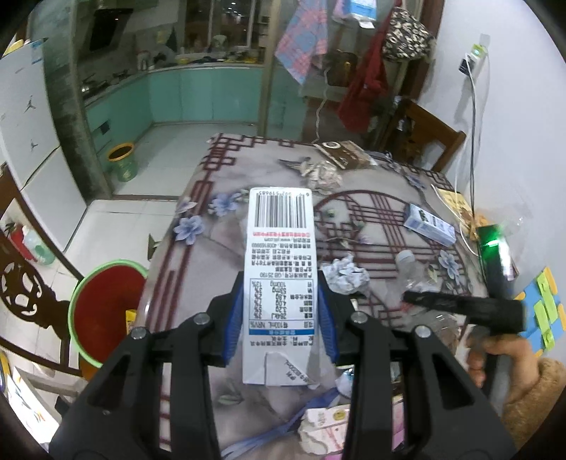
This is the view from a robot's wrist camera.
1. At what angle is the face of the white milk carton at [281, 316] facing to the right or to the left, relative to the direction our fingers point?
To the right by 2°
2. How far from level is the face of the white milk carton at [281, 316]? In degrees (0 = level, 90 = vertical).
21°
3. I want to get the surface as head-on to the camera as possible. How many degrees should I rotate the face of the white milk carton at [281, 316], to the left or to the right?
Turn it to the left by 3°
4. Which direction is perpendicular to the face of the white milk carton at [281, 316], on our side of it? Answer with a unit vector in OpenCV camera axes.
(0.05, -0.34, -0.94)
